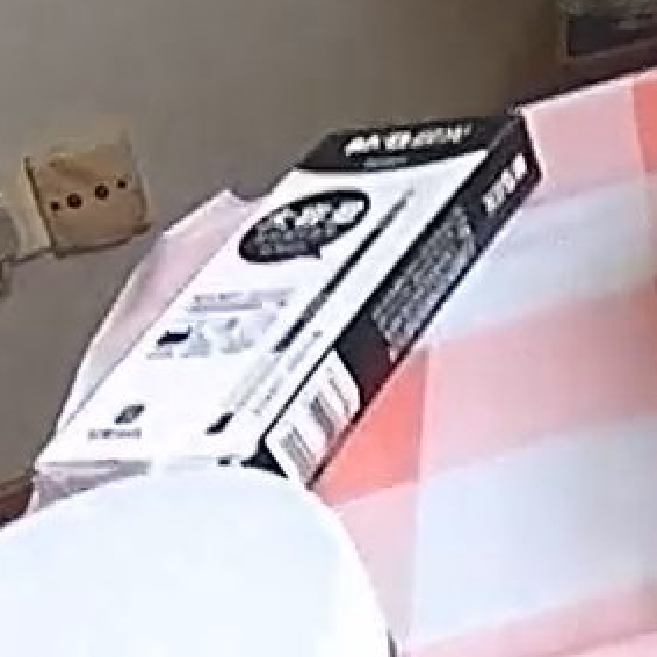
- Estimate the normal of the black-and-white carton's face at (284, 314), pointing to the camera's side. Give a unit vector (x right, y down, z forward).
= x=-0.33, y=-0.83, z=-0.44
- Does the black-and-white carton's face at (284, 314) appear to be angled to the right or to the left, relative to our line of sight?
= to the left
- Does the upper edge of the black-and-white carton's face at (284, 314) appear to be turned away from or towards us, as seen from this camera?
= away from us
